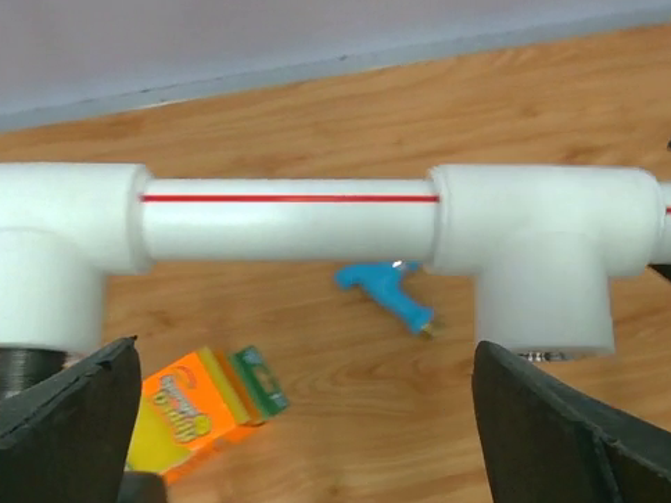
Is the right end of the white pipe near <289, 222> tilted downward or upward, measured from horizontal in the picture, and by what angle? 0°
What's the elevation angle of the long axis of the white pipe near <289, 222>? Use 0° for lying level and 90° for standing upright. 1°
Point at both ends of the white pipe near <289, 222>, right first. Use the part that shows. <435, 223> and <140, 221>
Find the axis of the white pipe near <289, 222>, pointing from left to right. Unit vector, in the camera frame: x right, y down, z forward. x=1.00, y=0.01, z=0.02
